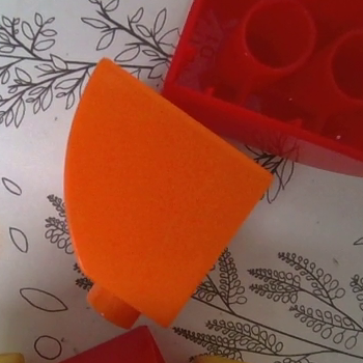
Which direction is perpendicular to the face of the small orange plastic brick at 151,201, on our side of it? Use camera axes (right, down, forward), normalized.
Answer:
x=0.16, y=-0.02, z=-0.99
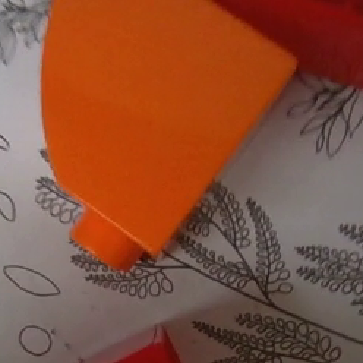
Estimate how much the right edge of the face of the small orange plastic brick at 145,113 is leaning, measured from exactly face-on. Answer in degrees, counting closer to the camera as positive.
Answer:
4
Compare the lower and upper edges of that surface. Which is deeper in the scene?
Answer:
Upper.
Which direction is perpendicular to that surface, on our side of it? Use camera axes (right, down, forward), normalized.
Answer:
x=-0.01, y=-0.15, z=-0.99
